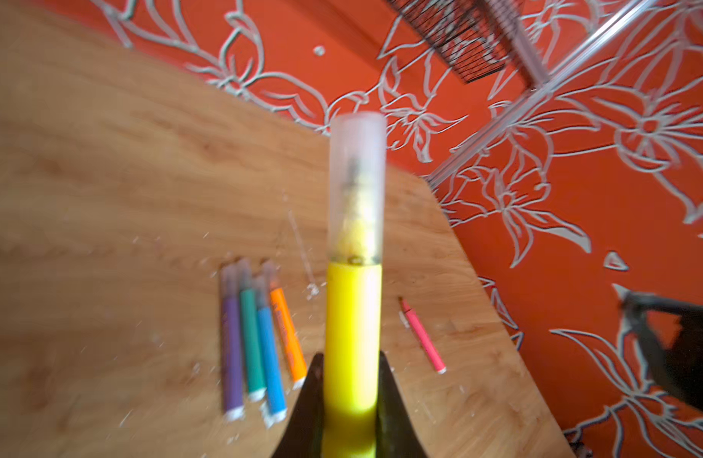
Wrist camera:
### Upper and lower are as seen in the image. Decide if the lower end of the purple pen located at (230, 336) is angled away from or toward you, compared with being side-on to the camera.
toward

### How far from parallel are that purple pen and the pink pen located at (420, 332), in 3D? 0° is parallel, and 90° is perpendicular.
16 degrees

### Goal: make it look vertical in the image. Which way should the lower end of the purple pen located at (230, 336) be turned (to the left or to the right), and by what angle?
turn it 3 degrees left

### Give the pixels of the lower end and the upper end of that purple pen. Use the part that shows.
(234, 419) and (227, 265)

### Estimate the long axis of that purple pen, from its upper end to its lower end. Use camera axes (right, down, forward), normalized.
[0.30, 0.82, -0.49]

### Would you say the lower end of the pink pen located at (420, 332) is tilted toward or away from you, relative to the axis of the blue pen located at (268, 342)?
away

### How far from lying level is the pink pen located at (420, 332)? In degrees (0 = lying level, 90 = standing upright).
1 degree

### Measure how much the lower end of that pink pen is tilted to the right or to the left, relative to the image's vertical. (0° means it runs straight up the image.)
30 degrees right

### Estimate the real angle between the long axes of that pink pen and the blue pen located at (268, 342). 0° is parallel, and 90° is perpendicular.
14 degrees

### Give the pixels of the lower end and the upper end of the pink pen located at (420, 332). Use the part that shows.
(443, 373) and (400, 297)

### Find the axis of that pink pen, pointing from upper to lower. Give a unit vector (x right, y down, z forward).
[0.49, 0.82, -0.29]

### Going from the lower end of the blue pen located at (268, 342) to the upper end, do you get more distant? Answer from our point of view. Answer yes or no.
yes

